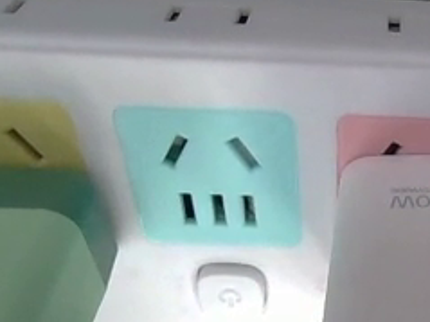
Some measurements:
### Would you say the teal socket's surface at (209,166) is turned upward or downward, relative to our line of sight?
Down.

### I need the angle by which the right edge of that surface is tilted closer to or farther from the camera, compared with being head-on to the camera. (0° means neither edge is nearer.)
13° closer.

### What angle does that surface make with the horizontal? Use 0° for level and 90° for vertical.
3°.

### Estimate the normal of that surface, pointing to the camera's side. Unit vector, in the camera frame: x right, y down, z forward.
x=-0.19, y=0.53, z=-0.83

